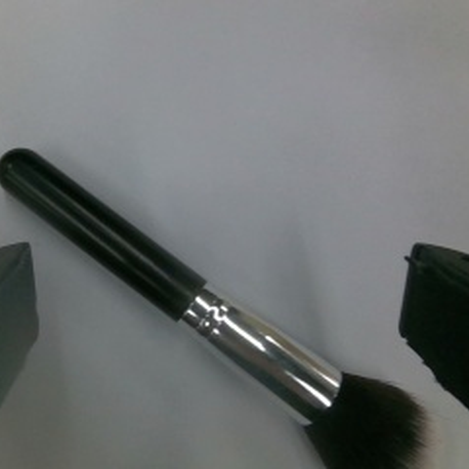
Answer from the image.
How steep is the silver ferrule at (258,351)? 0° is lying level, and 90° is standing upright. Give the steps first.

Ends: right (332,403); left (191,303)
Axis, left to right (right, down, forward): x=0.83, y=0.56, z=-0.04
Up: x=0.10, y=-0.05, z=-0.99
Result: 5°

